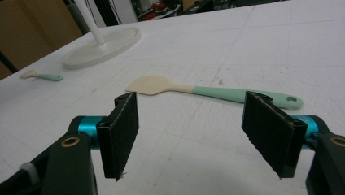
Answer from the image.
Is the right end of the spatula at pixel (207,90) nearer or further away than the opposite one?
nearer
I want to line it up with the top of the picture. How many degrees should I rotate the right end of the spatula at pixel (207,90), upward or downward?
turn it up by 7°
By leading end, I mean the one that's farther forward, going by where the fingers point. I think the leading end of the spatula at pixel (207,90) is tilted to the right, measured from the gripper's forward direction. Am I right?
no
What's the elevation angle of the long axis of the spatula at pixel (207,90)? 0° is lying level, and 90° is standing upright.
2°
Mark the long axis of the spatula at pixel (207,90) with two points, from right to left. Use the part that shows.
(303,102) and (126,81)
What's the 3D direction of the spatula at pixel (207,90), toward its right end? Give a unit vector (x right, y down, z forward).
(0.81, 0.13, -0.58)
